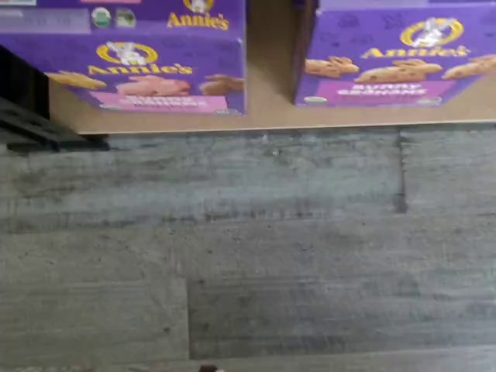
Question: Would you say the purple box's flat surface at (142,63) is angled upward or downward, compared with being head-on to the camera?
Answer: downward

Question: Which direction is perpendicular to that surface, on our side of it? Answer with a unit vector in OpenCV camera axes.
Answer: [-0.01, 1.00, -0.08]

